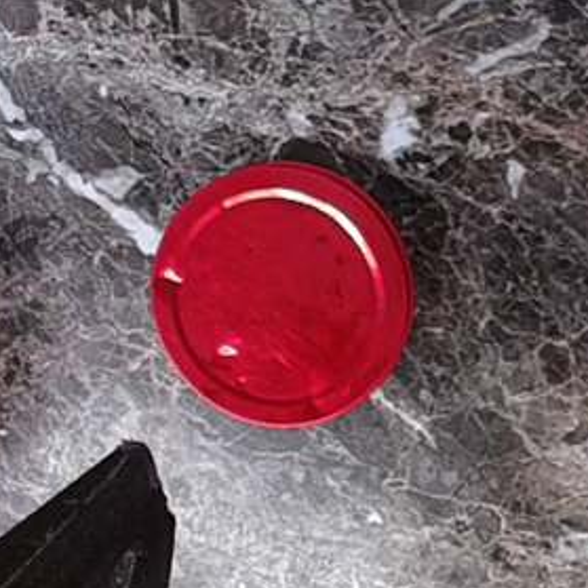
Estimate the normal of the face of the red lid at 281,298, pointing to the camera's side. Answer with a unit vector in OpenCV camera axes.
x=-0.19, y=0.15, z=-0.97
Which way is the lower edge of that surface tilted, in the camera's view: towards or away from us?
Away from us.
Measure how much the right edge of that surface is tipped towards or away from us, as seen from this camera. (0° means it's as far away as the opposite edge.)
Towards us by 12 degrees.
